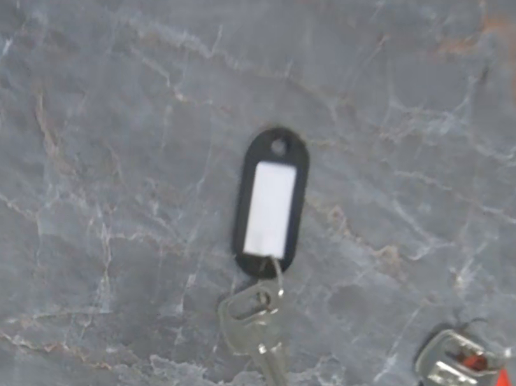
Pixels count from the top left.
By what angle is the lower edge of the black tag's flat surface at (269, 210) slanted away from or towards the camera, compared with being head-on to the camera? towards the camera by 18°
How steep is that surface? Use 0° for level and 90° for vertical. 2°
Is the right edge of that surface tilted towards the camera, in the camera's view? no
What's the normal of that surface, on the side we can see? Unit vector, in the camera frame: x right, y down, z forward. x=0.31, y=-0.33, z=-0.89
